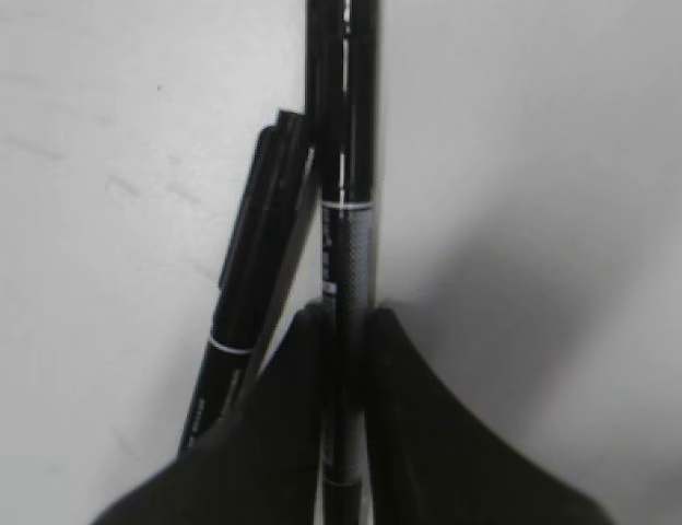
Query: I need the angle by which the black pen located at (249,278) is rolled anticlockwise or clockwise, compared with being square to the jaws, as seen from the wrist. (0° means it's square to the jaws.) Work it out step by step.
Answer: Ends: upper (293,113); lower (200,457)
Axis, lower to upper (right, down, forward): [0.29, -0.91, -0.29]
Fingers: [-0.01, -0.45, 0.89]
Result: 17 degrees clockwise
